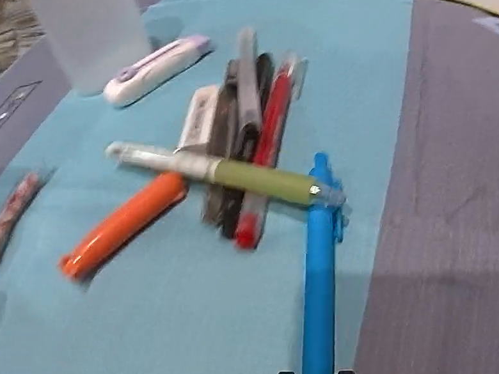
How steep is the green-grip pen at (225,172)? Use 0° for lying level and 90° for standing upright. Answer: 0 degrees
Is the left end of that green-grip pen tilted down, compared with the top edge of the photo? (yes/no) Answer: no
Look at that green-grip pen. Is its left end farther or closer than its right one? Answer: farther
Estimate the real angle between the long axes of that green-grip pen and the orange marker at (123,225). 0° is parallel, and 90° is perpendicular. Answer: 71 degrees
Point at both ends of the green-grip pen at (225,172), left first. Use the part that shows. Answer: (106,149) and (344,202)
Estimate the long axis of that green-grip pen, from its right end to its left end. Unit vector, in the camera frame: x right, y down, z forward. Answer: (-0.87, -0.22, 0.43)
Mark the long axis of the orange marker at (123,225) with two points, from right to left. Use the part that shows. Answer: (183,177) and (66,276)
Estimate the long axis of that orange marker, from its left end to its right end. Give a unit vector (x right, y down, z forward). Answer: (0.72, -0.57, 0.39)
